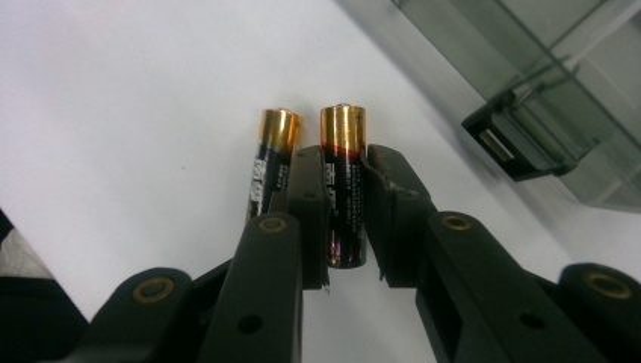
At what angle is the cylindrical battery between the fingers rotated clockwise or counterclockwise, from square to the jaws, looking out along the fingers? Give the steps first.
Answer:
Ends: upper column 341, row 104; lower column 348, row 267
Axis, lower to upper (right, down, forward): [-0.05, -1.00, -0.06]
Fingers: [-0.01, -0.31, 0.95]
Result: 3 degrees CCW.
